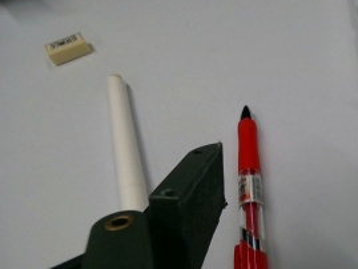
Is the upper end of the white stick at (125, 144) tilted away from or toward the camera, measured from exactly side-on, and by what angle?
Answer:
away by 52 degrees
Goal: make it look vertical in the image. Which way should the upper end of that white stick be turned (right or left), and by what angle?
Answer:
turn it right by 9 degrees
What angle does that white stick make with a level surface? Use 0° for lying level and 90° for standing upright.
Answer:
0 degrees
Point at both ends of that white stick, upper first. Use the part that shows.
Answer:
(115, 75) and (136, 212)
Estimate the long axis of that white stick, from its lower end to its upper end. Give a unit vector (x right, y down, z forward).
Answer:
(-0.20, -0.63, 0.75)
